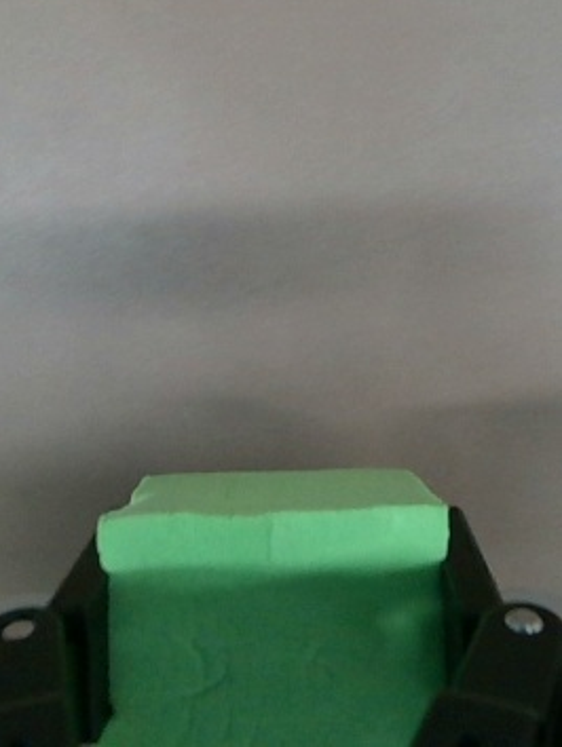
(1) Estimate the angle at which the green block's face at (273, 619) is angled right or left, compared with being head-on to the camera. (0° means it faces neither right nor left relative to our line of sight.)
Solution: 3 degrees left
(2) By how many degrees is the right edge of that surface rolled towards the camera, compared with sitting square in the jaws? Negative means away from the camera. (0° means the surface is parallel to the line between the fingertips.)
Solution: -2
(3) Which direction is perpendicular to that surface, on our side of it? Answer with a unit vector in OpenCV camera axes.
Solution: [-0.04, 0.02, -1.00]
